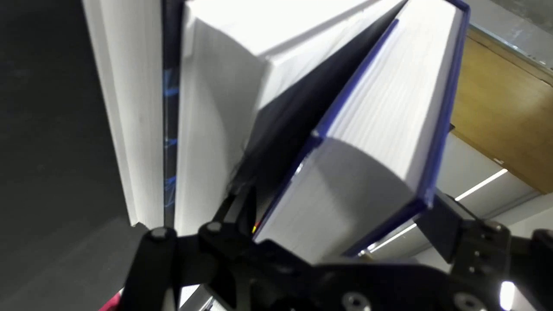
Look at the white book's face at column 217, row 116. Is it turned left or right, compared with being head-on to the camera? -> left
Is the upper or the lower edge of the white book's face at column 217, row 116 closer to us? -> the upper edge
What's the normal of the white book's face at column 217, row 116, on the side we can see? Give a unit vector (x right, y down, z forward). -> x=-0.58, y=0.52, z=-0.62
